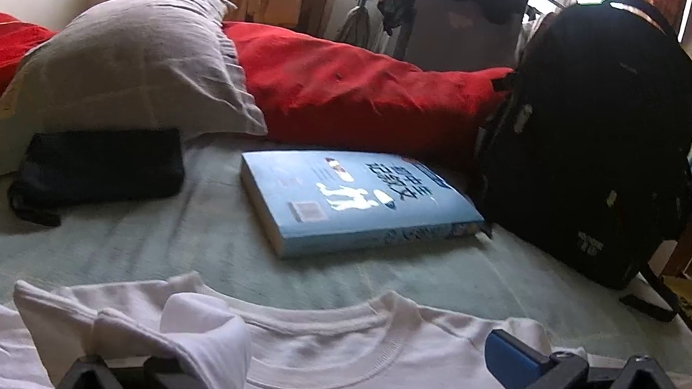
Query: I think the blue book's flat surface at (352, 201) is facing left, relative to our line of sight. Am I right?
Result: No.
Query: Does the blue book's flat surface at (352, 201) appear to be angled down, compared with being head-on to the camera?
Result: No.
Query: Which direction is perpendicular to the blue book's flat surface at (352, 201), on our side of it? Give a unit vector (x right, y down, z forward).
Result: (0.20, -0.85, -0.48)
